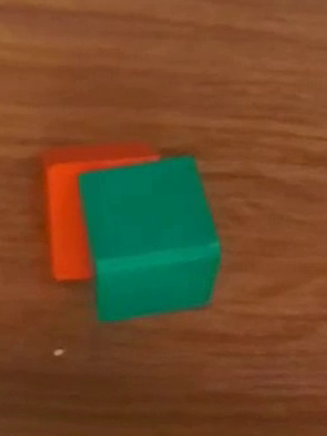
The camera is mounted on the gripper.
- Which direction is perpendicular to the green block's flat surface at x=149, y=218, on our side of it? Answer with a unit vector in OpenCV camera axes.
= x=-0.01, y=-0.43, z=-0.90
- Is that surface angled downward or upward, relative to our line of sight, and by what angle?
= 25 deg up
